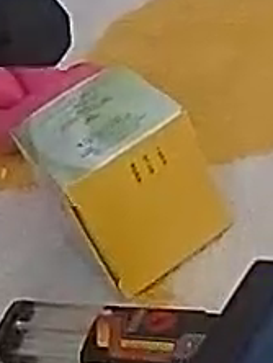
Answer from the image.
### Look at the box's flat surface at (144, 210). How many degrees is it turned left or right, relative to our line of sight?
27° right

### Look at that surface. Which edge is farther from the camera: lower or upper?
The lower edge

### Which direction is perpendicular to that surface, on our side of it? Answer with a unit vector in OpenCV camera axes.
(0.41, 0.33, -0.85)

